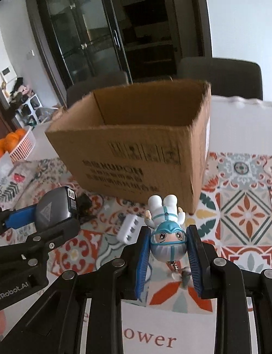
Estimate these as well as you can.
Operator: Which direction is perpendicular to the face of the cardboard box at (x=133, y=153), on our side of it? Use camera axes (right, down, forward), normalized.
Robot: x=-0.42, y=0.75, z=-0.52
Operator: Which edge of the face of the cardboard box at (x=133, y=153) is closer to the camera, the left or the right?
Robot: Right.
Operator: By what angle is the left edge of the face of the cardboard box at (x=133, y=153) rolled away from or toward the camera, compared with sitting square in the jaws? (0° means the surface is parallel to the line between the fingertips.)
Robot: 18° away.
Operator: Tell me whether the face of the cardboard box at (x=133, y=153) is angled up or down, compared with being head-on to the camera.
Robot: Down.
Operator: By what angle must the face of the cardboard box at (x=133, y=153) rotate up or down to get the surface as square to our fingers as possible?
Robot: Turn it 40° up.
